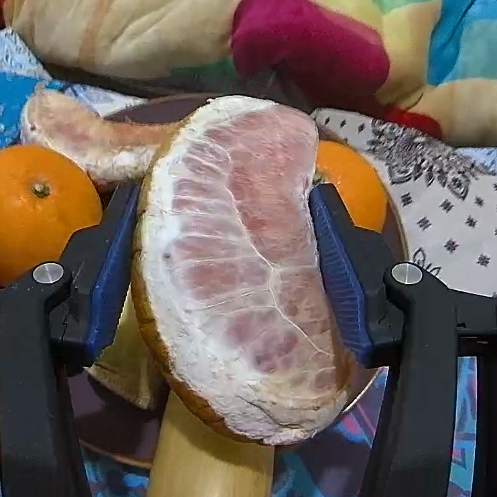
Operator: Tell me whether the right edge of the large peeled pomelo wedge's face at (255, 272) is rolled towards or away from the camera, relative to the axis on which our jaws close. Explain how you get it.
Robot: Normal (right, down, forward): (0.34, -0.36, -0.87)
Line between the fingertips: (1.00, -0.01, 0.07)
Result: away
